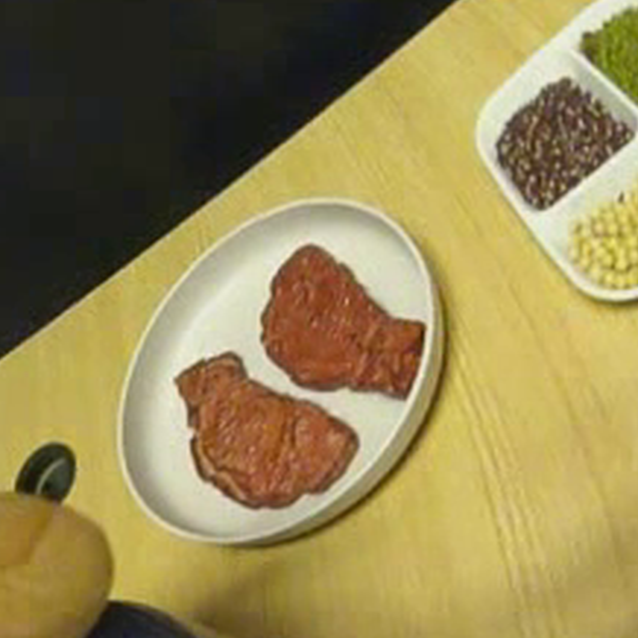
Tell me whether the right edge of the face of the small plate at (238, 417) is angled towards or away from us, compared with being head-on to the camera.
Towards

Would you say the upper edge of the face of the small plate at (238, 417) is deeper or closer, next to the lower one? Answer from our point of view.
Deeper

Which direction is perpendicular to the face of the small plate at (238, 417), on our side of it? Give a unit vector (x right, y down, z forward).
[-0.55, -0.45, -0.70]

